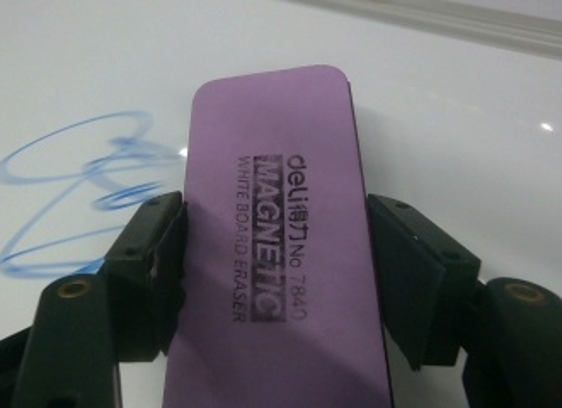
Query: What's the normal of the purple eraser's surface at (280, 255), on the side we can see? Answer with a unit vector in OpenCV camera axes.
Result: (-0.07, -0.36, -0.93)
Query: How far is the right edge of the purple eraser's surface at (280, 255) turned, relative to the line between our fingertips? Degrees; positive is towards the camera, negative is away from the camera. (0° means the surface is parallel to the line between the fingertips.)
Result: 11
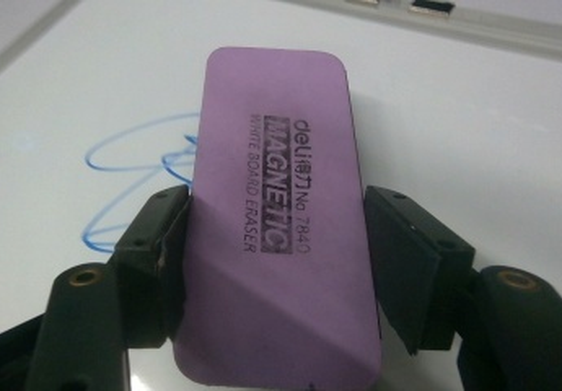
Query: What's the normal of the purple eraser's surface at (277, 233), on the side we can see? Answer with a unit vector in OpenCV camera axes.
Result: (0.10, -0.40, -0.91)
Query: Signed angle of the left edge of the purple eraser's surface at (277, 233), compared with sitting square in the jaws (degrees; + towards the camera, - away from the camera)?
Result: -1
